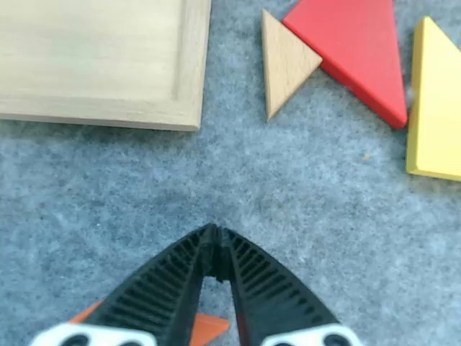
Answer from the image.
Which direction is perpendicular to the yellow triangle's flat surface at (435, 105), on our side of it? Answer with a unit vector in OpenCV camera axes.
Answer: x=-0.01, y=-0.16, z=-0.99
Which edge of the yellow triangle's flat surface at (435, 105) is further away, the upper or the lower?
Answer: The upper edge.
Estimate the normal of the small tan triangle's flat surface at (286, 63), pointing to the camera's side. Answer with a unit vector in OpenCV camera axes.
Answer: x=-0.01, y=-0.12, z=-0.99
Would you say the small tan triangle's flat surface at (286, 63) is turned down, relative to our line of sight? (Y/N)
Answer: N
